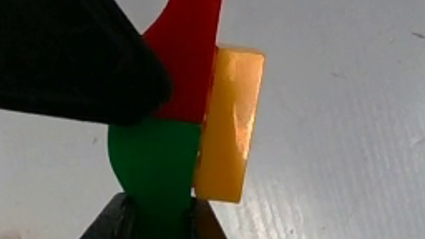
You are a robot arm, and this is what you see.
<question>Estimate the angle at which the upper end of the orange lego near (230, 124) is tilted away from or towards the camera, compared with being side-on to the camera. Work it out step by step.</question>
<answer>Ends: upper (244, 47); lower (215, 201)
Axis, lower to upper (right, down, forward): (0.18, -0.97, -0.15)
Result: 9 degrees towards the camera</answer>
